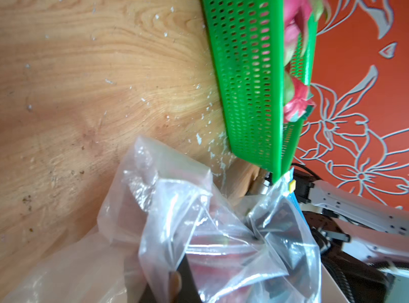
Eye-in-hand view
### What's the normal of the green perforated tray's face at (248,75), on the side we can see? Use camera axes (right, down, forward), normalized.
x=-0.63, y=0.60, z=-0.48

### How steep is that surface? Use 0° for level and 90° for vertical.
79 deg

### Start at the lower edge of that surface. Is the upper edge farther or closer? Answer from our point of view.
closer

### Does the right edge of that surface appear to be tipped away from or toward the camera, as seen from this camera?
toward

